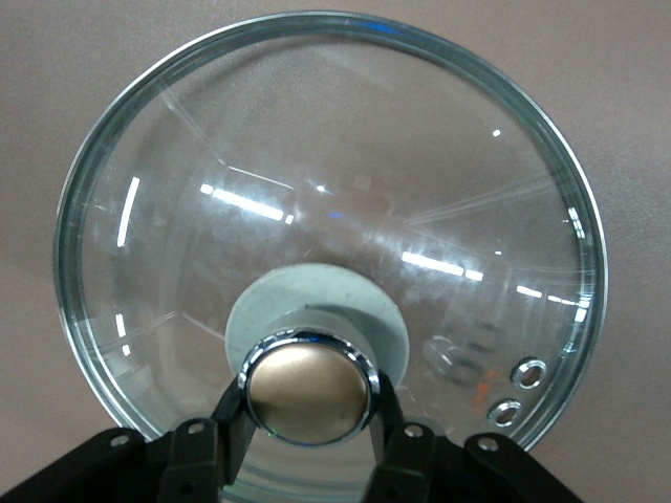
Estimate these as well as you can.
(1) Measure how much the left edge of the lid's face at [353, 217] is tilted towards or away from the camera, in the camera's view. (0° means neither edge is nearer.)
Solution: Away by 5°
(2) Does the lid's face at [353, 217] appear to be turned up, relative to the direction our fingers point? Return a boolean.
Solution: False
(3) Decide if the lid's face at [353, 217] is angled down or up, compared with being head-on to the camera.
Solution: Down
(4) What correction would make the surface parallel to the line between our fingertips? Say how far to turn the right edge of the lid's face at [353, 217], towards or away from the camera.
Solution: Turn it away from the camera by 7°
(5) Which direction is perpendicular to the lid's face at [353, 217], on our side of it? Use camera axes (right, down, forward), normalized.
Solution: (-0.12, 0.27, -0.96)
